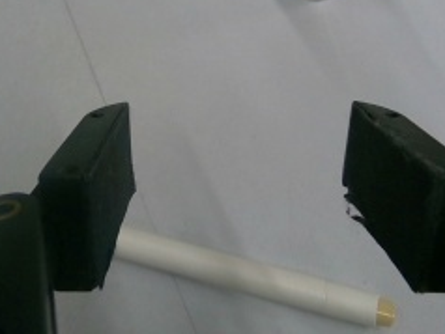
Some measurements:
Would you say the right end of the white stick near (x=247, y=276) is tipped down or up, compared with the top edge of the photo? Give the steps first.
Ends: right (x=395, y=317); left (x=116, y=240)
Result: down
